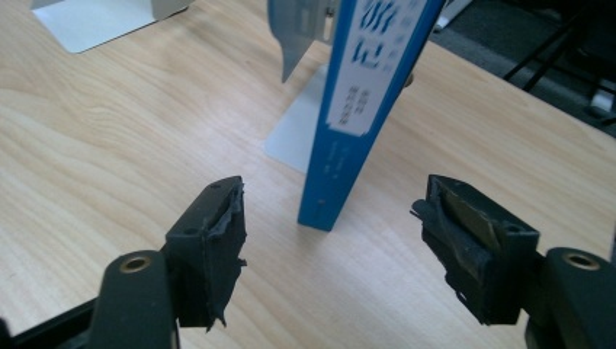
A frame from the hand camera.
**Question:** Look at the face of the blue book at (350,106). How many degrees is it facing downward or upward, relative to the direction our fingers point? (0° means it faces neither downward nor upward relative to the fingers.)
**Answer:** 40° down

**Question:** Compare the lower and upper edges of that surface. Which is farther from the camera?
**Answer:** Lower

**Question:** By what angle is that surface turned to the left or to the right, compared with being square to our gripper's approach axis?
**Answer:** 18° left

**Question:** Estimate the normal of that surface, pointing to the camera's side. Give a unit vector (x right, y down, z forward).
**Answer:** [-0.24, 0.82, -0.52]

